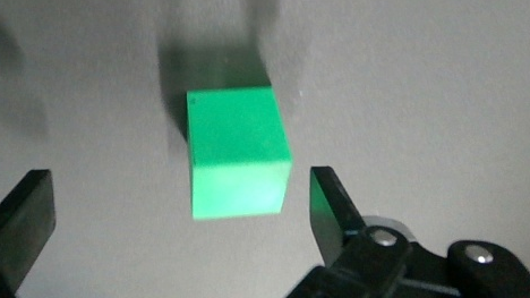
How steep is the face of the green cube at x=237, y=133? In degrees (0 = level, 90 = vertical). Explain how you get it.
Normal (right, down, forward): [0.10, -0.49, -0.87]
Up: [0.18, 0.81, -0.56]
Result: 83°.
